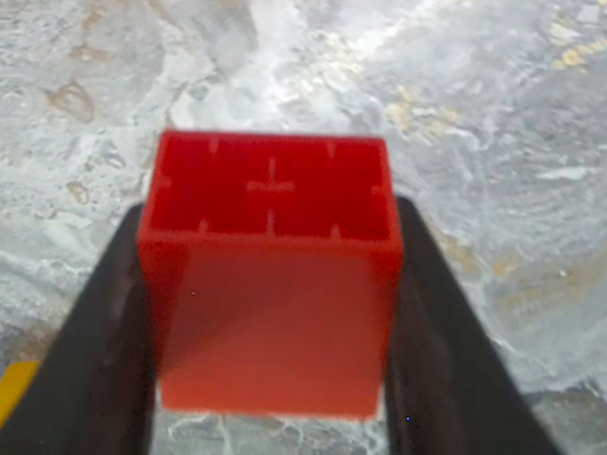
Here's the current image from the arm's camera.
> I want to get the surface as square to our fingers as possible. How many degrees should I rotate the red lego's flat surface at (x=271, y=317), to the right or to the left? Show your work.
Normal (right, down, forward): [-0.01, 0.79, -0.61]
Fingers: [-0.05, -0.81, 0.59]
Result: turn it right by 3°
